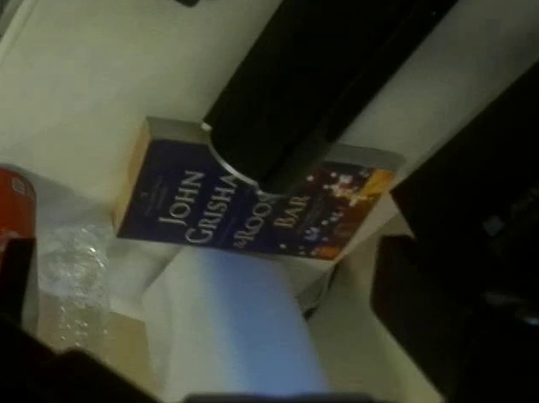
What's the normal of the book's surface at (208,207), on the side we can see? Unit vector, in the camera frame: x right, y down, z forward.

[0.25, 0.68, -0.69]

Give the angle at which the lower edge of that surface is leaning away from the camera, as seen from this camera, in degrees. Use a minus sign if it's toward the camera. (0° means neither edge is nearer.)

44

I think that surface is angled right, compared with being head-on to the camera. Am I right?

yes

